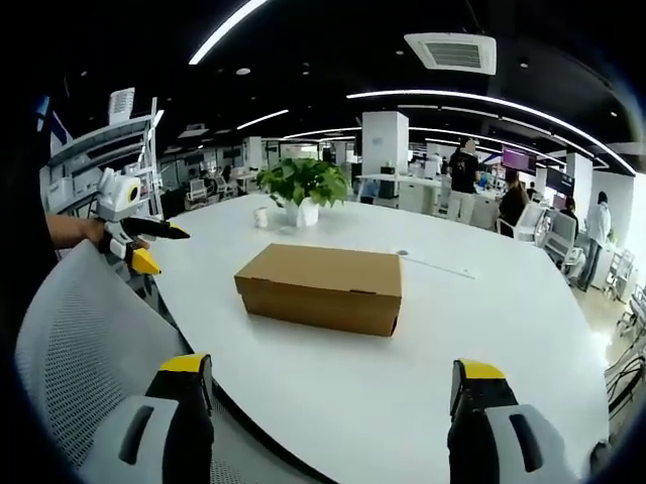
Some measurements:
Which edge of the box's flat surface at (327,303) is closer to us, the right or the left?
right
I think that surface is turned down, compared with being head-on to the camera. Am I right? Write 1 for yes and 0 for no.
1
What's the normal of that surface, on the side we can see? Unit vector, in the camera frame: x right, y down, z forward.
(-0.27, 0.38, -0.88)
